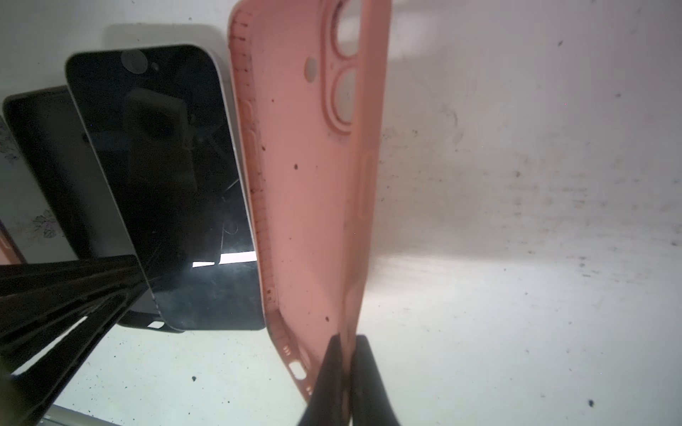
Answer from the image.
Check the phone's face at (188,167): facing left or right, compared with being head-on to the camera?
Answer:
left
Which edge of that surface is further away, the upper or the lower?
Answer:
lower
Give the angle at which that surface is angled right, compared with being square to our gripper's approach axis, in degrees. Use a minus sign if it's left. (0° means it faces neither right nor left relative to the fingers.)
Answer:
-9
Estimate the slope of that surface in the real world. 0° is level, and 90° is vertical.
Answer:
3°
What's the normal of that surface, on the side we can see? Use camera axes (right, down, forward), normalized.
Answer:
(-0.17, 0.37, -0.91)
